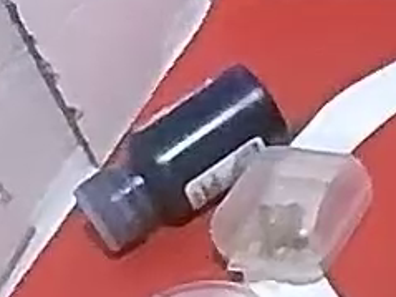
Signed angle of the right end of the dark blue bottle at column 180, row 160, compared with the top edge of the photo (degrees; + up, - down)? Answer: 39
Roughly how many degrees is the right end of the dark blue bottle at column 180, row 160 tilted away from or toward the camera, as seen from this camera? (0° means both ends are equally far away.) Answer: 1 degree toward
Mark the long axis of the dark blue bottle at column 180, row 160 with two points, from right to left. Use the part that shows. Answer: column 268, row 91 and column 92, row 232
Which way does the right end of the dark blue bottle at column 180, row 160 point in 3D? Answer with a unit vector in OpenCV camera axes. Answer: x=0.79, y=-0.62, z=0.00
